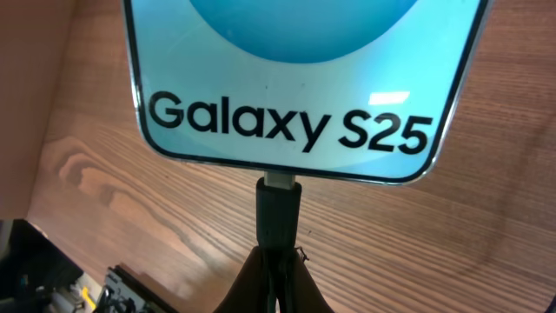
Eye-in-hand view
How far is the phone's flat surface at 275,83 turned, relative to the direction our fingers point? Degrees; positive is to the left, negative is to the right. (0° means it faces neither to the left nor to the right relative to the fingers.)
4

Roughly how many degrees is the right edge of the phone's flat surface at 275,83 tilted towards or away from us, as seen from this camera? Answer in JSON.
{"direction": "towards", "degrees": 5}

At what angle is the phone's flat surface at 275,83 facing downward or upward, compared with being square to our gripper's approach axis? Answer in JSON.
{"direction": "up", "degrees": 4}

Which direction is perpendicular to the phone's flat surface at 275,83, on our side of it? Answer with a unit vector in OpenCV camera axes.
[-0.07, 0.35, -0.93]

